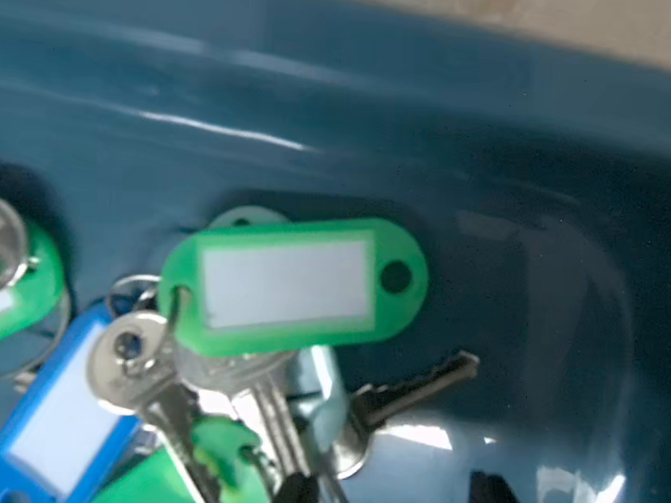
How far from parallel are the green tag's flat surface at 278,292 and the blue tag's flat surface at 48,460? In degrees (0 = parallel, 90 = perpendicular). 4°
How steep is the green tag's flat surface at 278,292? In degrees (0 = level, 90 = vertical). 5°
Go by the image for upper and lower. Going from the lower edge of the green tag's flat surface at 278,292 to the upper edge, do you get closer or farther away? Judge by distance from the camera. closer
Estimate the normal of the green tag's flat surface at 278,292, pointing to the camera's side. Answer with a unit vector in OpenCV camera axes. [-0.03, 0.22, -0.97]
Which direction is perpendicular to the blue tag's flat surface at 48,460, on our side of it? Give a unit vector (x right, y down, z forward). [-0.09, 0.18, -0.98]
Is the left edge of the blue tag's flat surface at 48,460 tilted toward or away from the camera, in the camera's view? away from the camera
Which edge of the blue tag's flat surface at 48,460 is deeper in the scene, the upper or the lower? the lower edge
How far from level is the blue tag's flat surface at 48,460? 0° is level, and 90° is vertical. 6°
